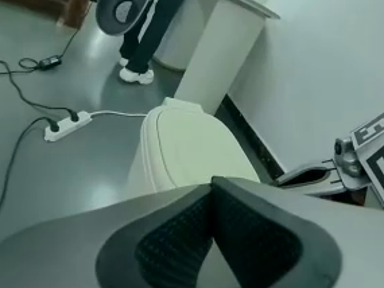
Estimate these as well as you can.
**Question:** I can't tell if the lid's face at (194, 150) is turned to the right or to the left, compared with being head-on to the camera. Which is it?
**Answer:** right

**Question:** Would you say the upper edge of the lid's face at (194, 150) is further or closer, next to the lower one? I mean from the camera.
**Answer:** further

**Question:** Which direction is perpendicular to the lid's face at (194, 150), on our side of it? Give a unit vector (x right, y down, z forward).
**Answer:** (0.40, -0.70, -0.59)

